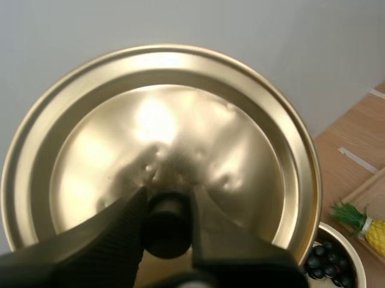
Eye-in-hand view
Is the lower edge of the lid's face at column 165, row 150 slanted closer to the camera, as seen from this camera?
no
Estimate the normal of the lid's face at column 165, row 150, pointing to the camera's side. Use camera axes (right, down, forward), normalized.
[0.04, 0.11, -0.99]
